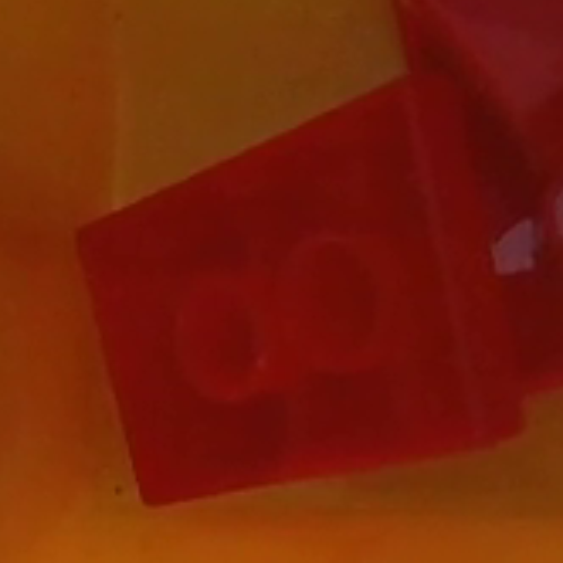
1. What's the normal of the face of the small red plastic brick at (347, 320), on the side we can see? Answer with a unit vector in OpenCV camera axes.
x=-0.63, y=0.11, z=-0.77
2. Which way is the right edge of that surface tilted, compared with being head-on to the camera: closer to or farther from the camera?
Closer
